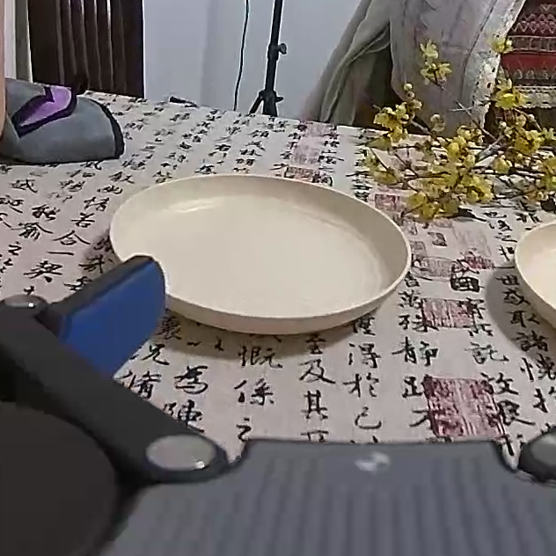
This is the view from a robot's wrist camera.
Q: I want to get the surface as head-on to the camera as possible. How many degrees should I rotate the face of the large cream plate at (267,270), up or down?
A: turn it down by 58 deg
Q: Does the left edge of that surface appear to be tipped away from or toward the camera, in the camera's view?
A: toward
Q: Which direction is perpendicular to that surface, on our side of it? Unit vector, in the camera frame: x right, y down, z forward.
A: (0.09, -0.84, -0.53)
